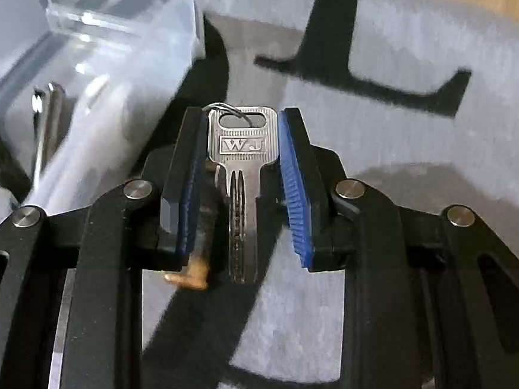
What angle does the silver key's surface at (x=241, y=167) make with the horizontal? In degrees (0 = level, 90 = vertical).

16°.

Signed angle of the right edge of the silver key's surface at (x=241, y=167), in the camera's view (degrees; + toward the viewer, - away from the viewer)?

-3

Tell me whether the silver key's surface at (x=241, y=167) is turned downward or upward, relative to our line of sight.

Up.

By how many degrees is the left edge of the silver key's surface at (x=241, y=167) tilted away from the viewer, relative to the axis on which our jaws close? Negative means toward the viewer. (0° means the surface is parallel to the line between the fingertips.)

-2

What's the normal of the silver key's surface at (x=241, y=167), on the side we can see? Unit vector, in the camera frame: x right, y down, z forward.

[0.10, -0.15, -0.98]

